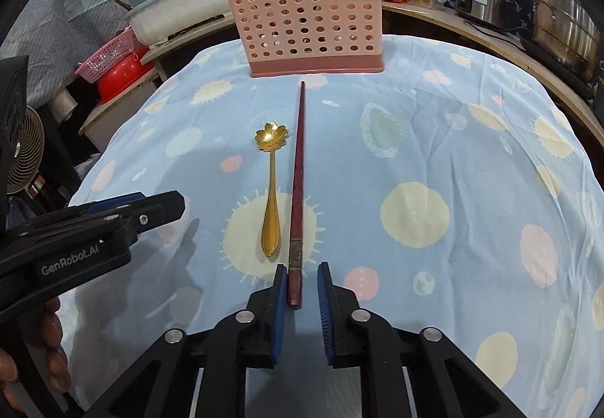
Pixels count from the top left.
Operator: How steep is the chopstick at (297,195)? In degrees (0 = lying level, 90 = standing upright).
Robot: 0 deg.
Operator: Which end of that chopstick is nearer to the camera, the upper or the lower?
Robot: Lower.
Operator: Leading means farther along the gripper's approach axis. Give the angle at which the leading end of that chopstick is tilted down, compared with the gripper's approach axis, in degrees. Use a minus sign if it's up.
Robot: -43
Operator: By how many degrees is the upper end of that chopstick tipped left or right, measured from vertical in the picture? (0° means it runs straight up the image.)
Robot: 2 deg right.
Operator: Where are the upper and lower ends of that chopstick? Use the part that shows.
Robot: (303,81) and (293,309)
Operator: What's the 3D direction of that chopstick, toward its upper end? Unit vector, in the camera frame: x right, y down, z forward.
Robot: [0.02, -0.83, 0.55]
